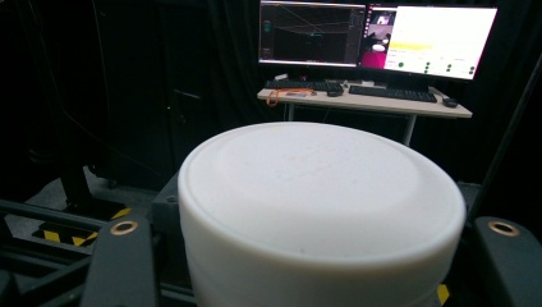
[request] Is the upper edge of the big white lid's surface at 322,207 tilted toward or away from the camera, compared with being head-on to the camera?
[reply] away
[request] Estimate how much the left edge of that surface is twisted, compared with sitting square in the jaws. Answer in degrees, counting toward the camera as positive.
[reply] 1
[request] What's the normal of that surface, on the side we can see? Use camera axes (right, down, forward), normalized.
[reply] [0.03, -0.85, -0.53]
